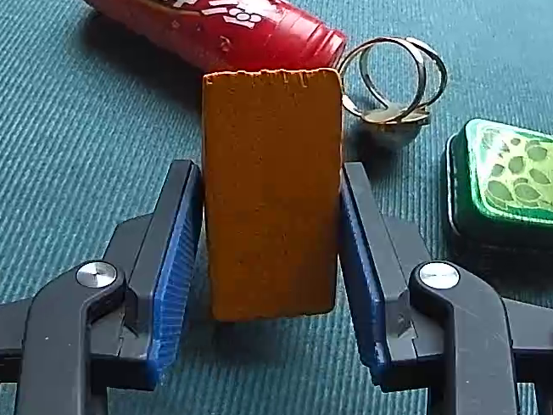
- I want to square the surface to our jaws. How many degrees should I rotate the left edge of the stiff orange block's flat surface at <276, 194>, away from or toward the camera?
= turn it away from the camera by 4°
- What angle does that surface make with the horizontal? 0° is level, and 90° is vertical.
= 48°
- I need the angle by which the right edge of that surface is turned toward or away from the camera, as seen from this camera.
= away by 6°
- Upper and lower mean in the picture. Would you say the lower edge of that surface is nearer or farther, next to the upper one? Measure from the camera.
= farther
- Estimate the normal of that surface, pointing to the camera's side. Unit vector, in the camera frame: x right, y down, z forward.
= [0.10, 0.36, -0.93]
